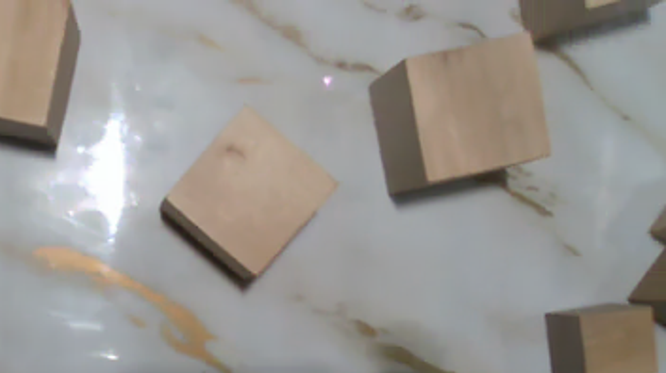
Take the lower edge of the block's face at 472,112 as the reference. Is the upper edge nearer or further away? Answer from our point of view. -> further away
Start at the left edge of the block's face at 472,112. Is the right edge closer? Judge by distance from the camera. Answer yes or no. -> no
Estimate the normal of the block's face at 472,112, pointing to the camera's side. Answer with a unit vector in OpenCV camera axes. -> [0.24, -0.10, -0.97]
